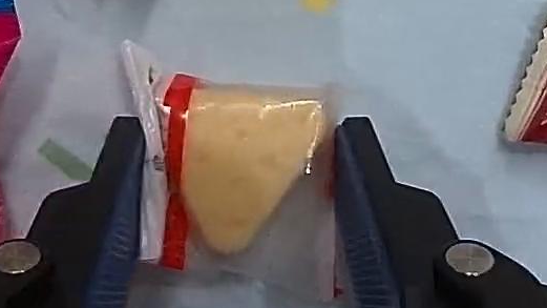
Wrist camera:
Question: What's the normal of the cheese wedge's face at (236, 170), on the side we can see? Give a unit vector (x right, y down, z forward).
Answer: [0.05, 0.12, -0.99]

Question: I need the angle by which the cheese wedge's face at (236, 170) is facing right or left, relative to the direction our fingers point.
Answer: 0 degrees

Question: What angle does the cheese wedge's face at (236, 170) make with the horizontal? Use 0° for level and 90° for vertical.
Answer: 7 degrees

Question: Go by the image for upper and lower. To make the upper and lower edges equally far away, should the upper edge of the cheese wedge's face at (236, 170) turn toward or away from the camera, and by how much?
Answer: Turn it 8 degrees away from the camera

